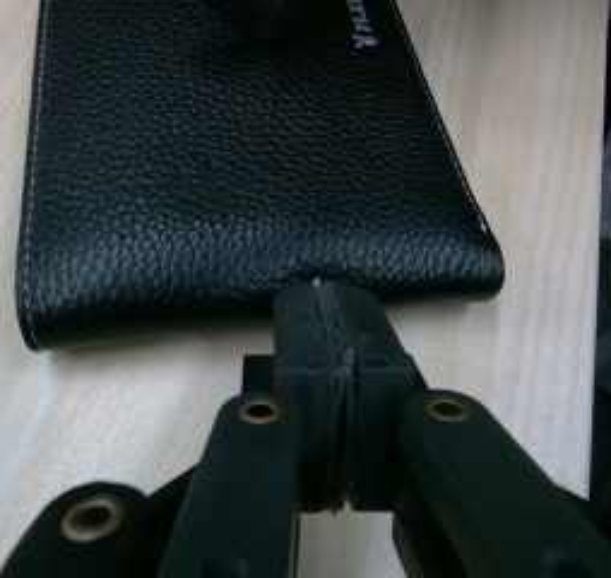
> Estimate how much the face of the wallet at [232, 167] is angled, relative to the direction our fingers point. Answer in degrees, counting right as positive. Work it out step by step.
Normal (right, down, forward): [0.08, -0.43, -0.90]
Fingers: [-0.05, -0.30, 0.95]
Result: 3
